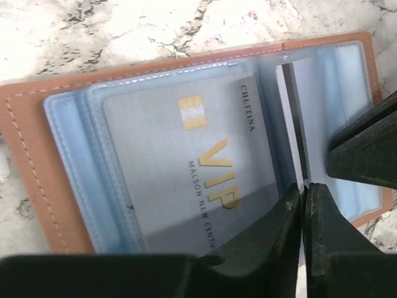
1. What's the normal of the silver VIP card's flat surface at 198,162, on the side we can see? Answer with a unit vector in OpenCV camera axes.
x=0.37, y=0.07, z=-0.93
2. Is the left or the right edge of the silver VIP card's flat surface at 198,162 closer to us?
left
